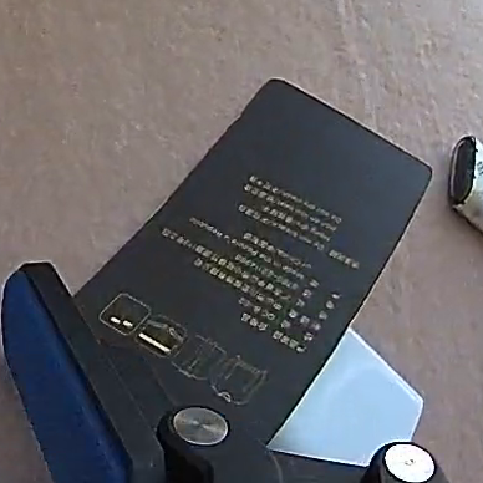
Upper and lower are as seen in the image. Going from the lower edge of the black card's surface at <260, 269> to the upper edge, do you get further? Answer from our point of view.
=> yes
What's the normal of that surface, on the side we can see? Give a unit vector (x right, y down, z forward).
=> (0.07, -0.66, -0.75)
